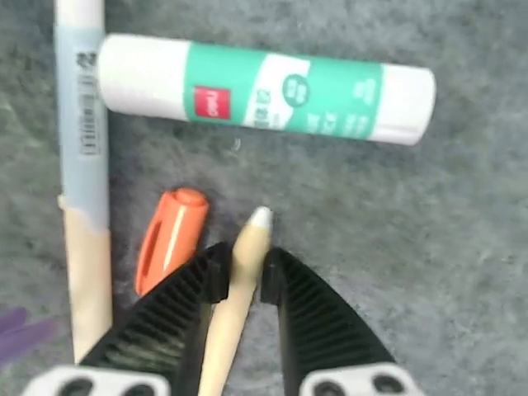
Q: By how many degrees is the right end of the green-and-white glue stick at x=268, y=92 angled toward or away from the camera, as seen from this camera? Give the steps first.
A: Ends: right x=432, y=112; left x=98, y=71
Axis, left to right (right, down, forward): x=0.99, y=0.12, z=-0.03
Result: 3° toward
